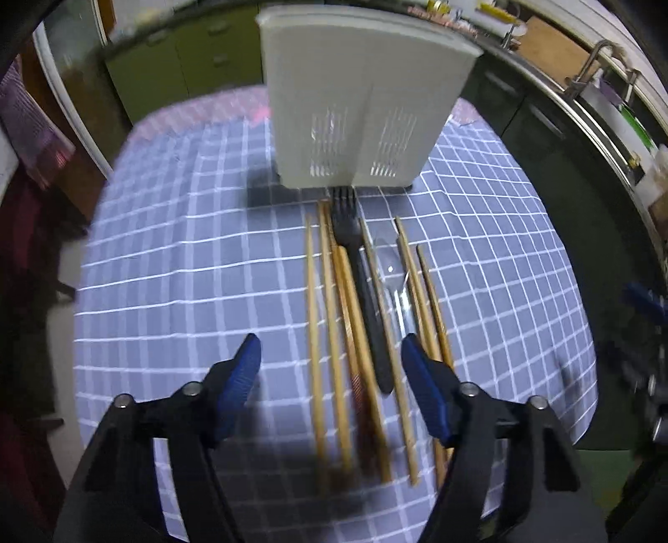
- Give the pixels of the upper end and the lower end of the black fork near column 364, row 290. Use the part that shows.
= column 336, row 187 and column 388, row 394
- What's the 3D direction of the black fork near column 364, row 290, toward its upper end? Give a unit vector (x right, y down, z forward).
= x=-0.20, y=-0.91, z=0.36
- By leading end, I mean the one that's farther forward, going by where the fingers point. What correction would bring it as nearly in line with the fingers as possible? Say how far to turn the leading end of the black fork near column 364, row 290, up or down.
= turn it 53° down
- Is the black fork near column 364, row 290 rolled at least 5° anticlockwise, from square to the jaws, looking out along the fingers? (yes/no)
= yes
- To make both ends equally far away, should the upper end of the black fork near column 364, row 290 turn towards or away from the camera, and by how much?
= turn it 19° towards the camera
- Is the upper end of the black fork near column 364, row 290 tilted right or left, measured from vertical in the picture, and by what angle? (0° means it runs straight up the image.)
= 14° left
